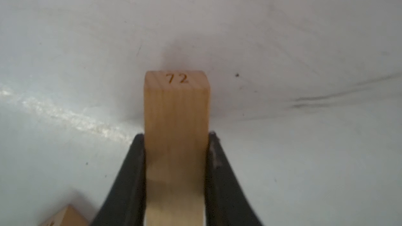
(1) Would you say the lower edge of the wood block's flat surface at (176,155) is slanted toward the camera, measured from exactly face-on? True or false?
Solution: False.
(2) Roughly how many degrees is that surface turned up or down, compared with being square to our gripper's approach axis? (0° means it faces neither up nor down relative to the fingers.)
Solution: Up by 20 degrees.
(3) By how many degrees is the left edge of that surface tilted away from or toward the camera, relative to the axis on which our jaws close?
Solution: Toward by 2 degrees.
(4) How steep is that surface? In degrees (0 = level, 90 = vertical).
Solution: 4 degrees.
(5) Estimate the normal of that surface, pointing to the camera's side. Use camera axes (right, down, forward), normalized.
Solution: (0.16, 0.46, -0.87)
